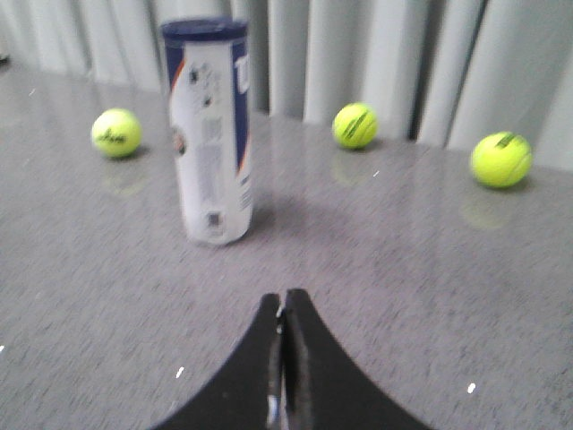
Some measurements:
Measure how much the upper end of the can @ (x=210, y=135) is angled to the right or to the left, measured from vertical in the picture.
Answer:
3° left
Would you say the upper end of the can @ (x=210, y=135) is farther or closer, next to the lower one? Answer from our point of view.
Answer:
closer
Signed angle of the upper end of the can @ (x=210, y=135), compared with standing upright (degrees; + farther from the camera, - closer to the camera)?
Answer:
-4
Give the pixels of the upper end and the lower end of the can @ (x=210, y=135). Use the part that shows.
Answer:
(x=203, y=17) and (x=217, y=244)
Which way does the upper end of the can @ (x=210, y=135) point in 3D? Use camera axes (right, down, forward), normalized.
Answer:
x=0.04, y=-0.82, z=-0.57
